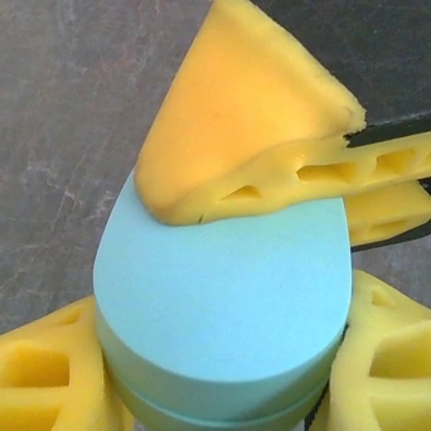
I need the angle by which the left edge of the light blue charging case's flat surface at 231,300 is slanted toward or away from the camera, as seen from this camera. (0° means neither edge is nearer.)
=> Toward by 3°
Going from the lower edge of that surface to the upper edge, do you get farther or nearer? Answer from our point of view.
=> Farther
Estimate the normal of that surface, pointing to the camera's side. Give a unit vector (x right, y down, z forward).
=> [0.02, -0.66, -0.75]
